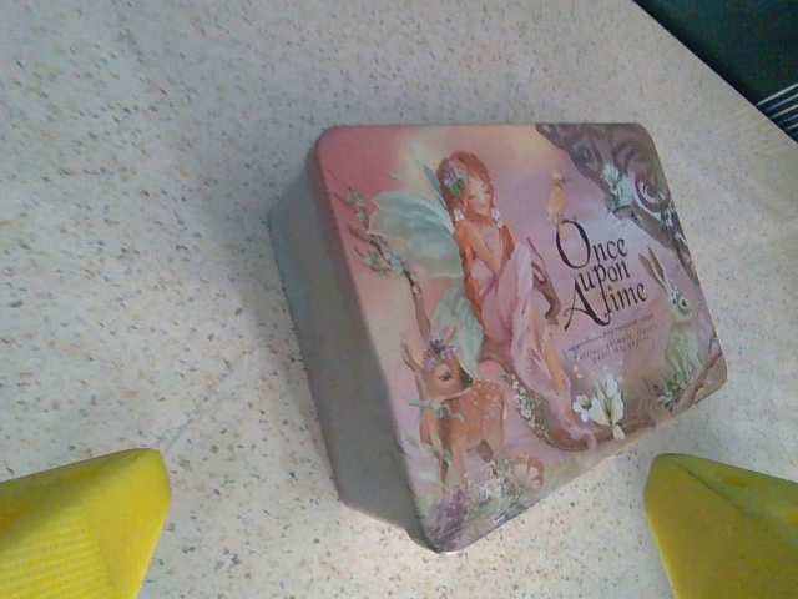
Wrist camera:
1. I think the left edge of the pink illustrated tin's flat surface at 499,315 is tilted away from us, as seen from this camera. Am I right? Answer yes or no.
no
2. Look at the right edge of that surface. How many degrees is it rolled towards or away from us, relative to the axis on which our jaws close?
31 degrees away from us
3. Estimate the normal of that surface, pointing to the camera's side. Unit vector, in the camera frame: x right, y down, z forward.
x=0.50, y=-0.20, z=-0.85
